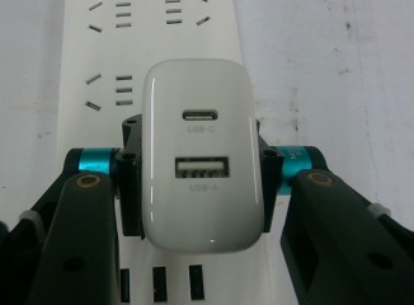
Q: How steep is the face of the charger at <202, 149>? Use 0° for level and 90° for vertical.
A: 4°.
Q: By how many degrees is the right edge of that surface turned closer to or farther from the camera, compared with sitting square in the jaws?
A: 1° farther.
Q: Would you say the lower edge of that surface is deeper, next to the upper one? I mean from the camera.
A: No.
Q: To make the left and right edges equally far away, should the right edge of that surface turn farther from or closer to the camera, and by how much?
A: Turn it 9° closer to the camera.
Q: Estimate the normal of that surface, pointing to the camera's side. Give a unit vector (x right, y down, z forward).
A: [0.17, -0.23, -0.96]
